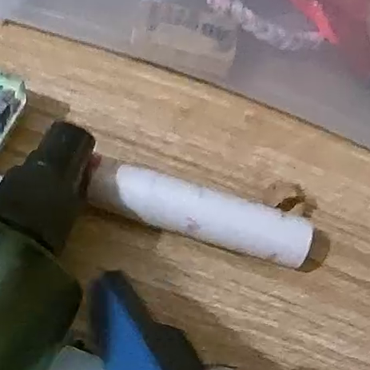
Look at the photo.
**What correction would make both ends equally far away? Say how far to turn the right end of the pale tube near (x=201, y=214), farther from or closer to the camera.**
Turn it closer to the camera by 8°.

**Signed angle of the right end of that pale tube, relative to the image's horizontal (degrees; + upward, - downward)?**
-18

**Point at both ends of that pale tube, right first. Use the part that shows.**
(x=310, y=249) and (x=90, y=179)

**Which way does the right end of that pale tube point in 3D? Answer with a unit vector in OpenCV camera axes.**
x=0.95, y=0.29, z=0.09

